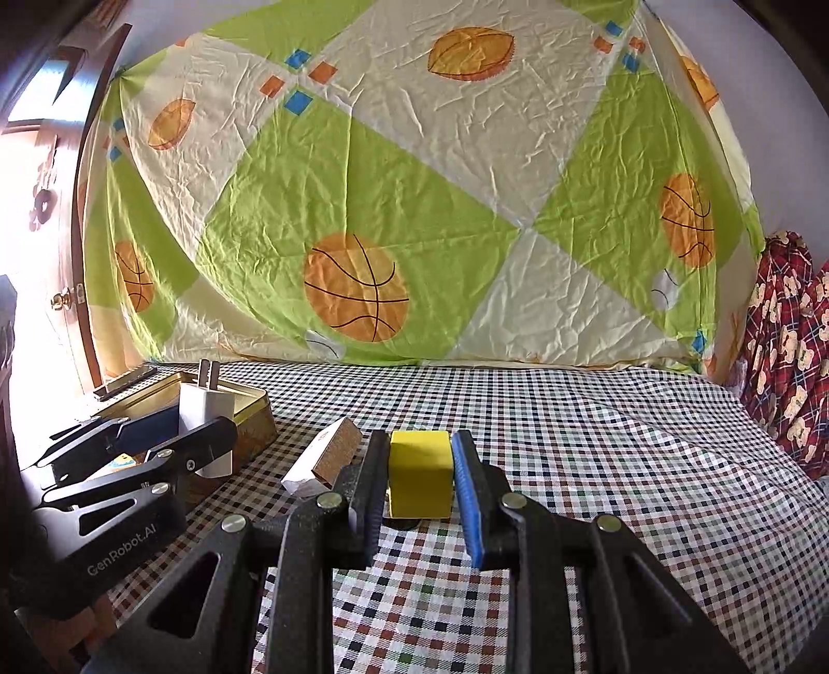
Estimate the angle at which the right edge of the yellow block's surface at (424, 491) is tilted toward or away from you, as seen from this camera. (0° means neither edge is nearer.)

2° toward

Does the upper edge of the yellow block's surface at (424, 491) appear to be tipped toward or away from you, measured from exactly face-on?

toward

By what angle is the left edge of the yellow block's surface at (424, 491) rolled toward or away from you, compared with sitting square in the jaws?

2° away

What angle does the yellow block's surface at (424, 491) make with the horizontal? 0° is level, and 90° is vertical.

84°

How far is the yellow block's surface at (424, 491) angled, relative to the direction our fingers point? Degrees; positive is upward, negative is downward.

-11

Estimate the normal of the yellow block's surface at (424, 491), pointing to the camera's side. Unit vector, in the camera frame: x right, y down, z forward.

[-0.05, 0.38, -0.92]

